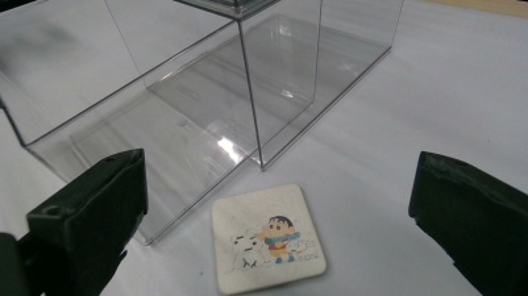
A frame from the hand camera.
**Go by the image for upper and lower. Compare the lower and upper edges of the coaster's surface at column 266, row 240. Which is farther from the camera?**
The upper edge

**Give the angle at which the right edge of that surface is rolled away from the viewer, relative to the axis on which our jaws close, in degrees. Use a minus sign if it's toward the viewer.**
-8

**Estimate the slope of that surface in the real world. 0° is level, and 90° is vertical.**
1 deg

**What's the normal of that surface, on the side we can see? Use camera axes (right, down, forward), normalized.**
[-0.09, -0.66, -0.74]

